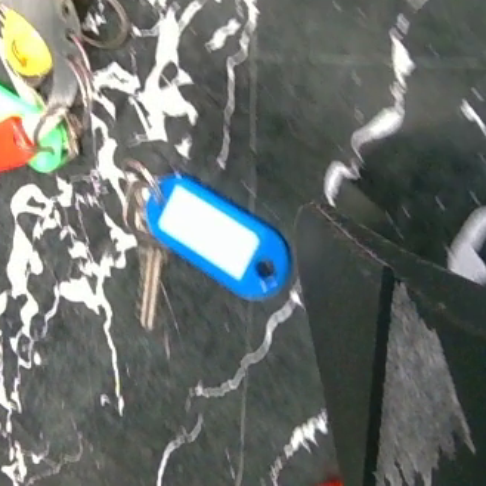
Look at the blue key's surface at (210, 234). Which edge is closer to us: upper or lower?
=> The upper edge.
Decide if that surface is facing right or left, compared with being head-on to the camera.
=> Left.
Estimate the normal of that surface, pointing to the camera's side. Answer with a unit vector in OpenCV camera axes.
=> x=-0.37, y=0.20, z=-0.91
